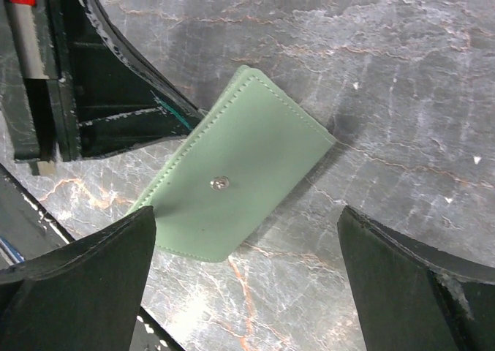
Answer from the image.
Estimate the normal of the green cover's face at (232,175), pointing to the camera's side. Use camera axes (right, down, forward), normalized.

[0.38, 0.60, -0.71]

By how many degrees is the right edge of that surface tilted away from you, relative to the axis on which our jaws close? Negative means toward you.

23

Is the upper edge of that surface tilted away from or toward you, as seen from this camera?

Toward.

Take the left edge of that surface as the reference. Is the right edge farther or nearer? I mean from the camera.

Farther.

